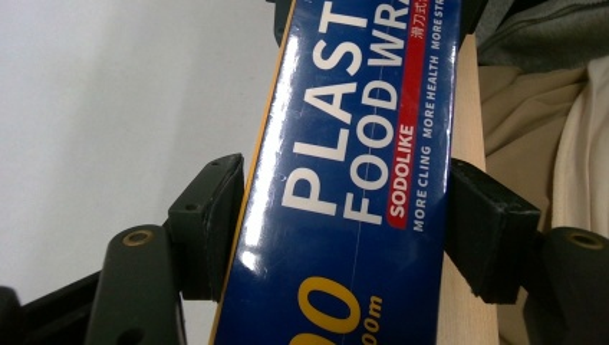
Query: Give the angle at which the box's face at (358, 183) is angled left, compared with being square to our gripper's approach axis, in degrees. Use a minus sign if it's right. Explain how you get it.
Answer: Normal (right, down, forward): (-0.03, -0.24, -0.97)
Fingers: (0.00, -0.30, 0.95)
Result: 2
